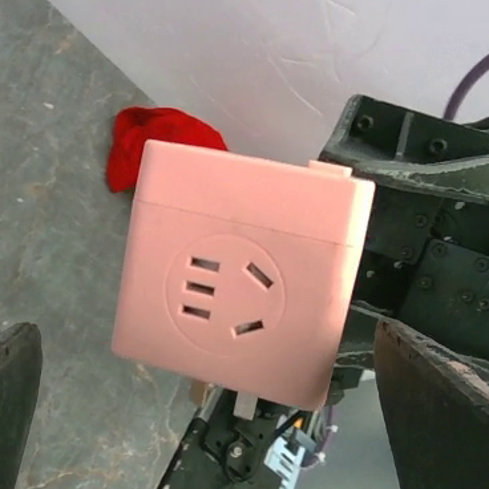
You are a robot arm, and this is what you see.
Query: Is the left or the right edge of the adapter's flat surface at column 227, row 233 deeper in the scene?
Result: The left edge
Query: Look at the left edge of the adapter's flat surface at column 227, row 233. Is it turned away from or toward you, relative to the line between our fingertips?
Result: Away from me
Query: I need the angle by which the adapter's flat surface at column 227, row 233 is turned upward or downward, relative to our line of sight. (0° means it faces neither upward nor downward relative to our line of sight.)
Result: 4° downward
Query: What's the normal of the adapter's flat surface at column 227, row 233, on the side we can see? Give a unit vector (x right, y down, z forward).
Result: (-0.19, 0.09, -0.98)
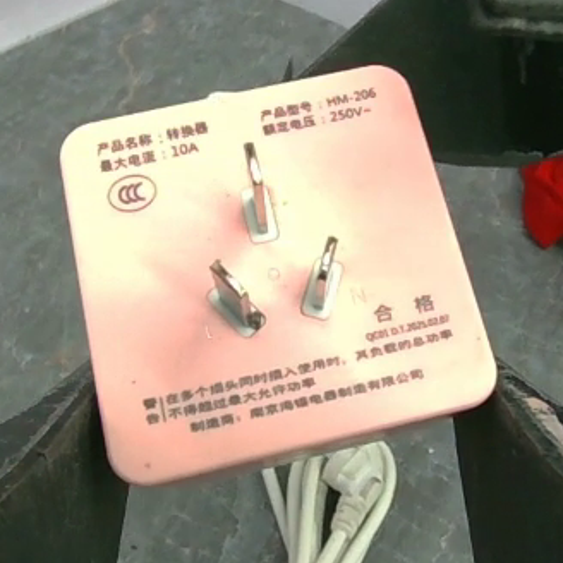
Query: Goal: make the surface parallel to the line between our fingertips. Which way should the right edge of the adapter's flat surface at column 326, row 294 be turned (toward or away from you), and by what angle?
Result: Turn it 1° toward me
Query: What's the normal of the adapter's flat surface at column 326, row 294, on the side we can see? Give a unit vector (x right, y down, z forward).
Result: (-0.01, -0.30, -0.95)
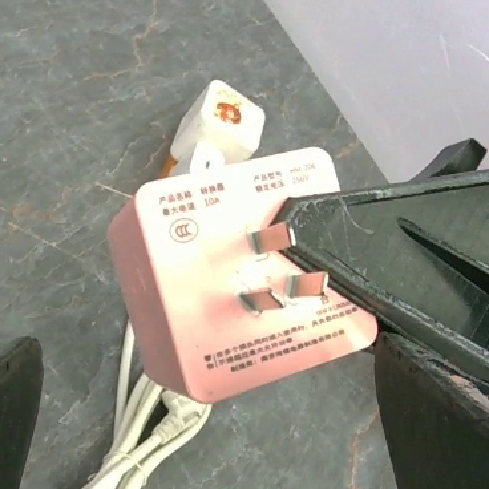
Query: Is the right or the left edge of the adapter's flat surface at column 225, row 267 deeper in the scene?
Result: The right edge
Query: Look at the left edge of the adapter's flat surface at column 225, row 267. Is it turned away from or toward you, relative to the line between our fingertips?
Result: Toward me
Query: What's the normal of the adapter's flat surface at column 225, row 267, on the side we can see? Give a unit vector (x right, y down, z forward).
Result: (0.32, -0.19, -0.93)
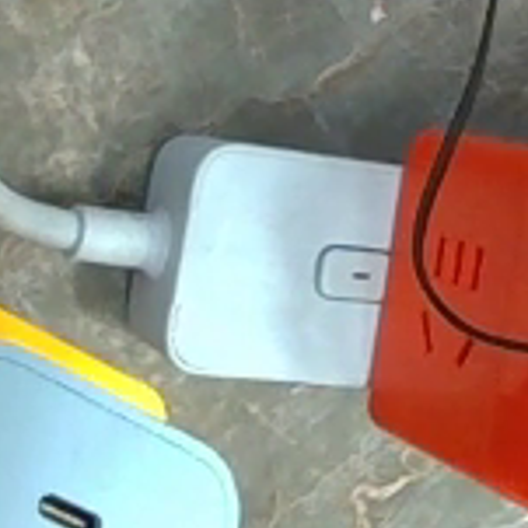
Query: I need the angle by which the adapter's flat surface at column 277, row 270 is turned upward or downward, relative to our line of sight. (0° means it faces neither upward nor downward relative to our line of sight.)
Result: 11° downward
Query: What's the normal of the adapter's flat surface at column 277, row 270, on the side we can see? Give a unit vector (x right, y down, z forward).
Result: (0.39, 0.17, -0.90)
